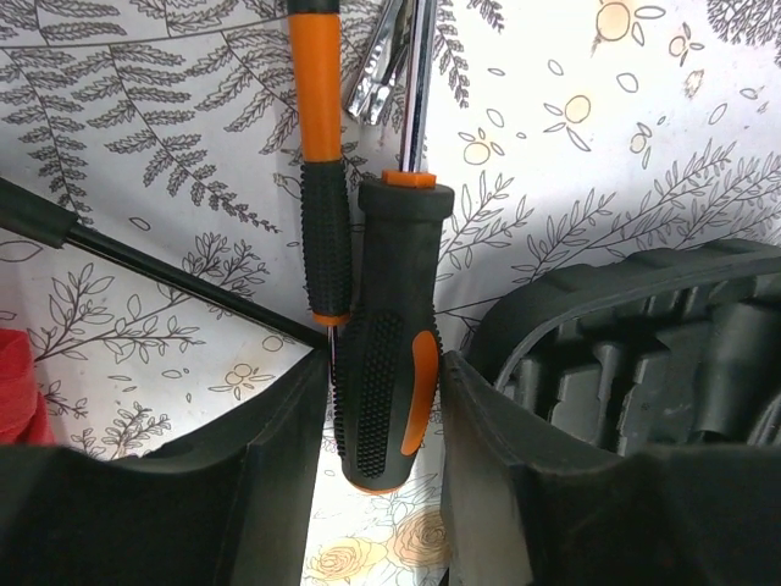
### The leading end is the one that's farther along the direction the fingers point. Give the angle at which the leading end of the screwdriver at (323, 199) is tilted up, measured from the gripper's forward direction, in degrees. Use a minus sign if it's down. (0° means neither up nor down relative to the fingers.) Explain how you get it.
Ends: upper (313, 0); lower (333, 371)
Axis, lower to upper (right, down, forward): [0.01, -0.90, -0.44]
Fingers: [0.00, -0.76, 0.65]
Result: 67

